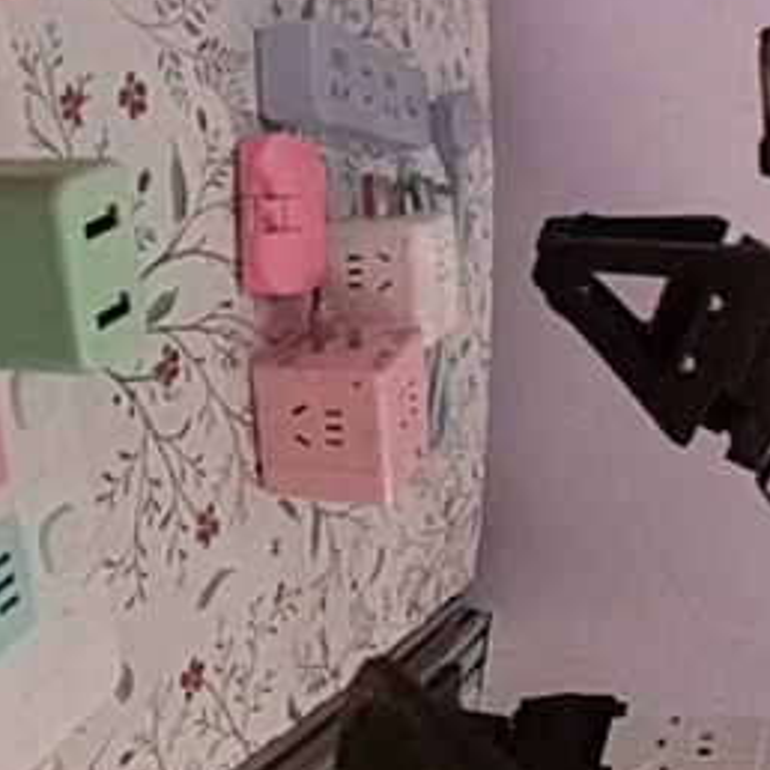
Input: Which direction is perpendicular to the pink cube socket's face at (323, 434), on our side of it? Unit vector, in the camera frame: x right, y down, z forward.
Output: (-0.33, 0.35, -0.88)
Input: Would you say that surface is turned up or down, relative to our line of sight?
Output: Down.
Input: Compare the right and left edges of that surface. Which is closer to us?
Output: Right.
